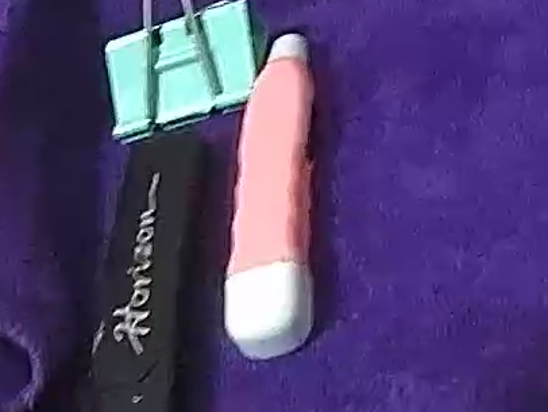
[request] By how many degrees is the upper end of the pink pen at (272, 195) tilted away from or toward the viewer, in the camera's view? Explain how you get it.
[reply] Ends: upper (288, 34); lower (267, 358)
Axis, lower to upper (right, down, forward): (0.03, -0.75, 0.66)
Result: 44° away
